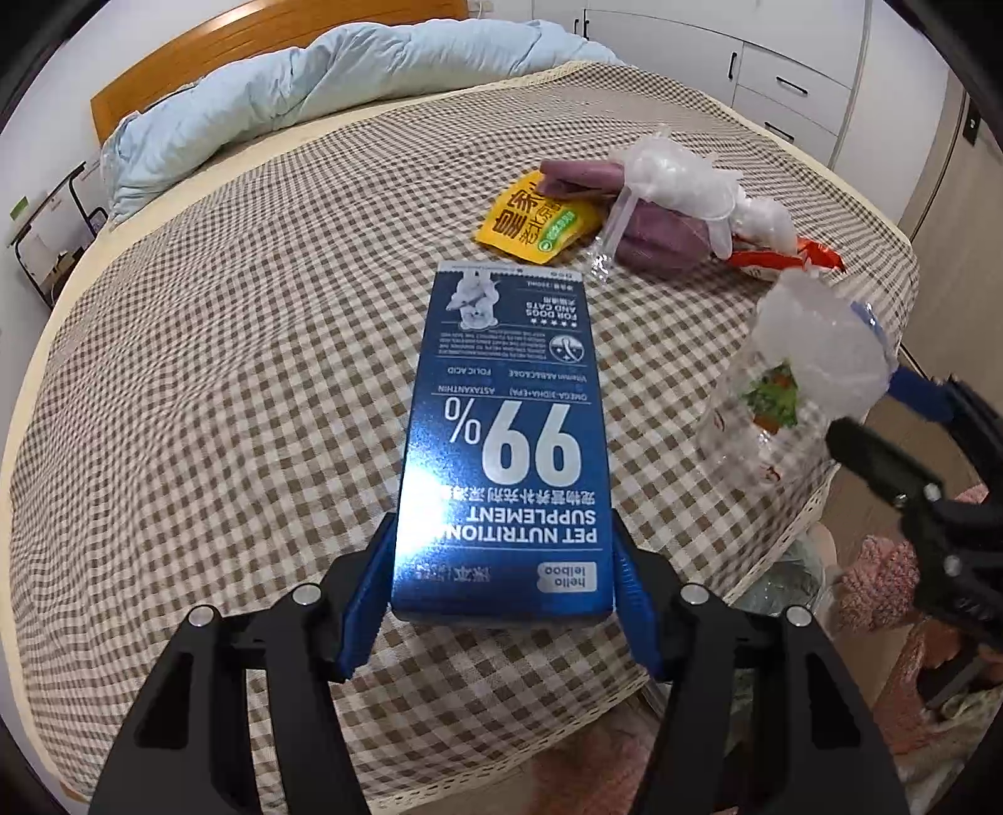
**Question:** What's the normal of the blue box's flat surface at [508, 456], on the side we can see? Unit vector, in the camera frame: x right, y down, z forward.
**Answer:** [0.04, -0.50, -0.87]

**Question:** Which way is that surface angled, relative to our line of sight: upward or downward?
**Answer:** Up

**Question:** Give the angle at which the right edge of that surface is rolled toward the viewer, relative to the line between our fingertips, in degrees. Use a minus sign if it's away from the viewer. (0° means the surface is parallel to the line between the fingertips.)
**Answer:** -1

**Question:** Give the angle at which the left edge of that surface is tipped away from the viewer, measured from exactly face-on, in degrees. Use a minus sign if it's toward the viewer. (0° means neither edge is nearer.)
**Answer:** -4

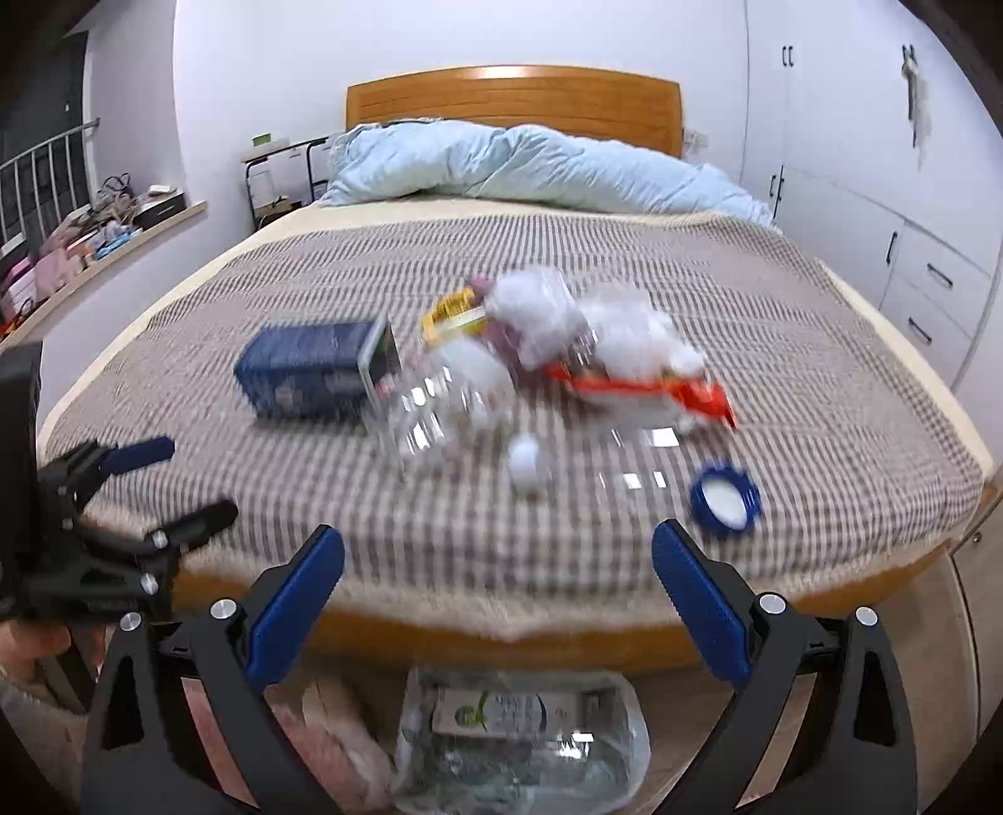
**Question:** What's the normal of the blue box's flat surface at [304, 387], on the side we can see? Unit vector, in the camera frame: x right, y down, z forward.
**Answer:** [-0.04, 0.65, -0.76]

